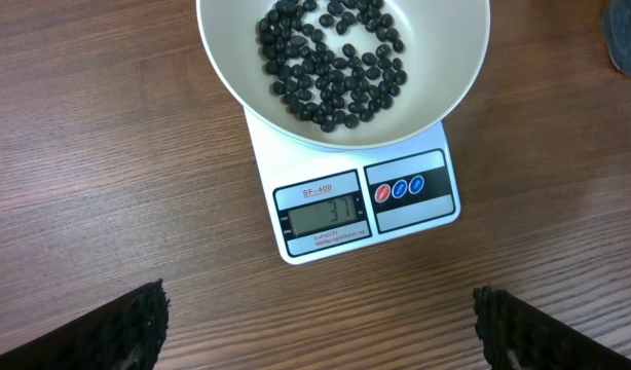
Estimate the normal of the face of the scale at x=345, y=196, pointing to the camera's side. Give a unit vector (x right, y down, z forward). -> x=0.07, y=0.03, z=-1.00
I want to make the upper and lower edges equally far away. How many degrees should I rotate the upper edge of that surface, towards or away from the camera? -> Turn it 4° away from the camera
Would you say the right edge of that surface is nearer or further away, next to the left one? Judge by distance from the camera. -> Further away
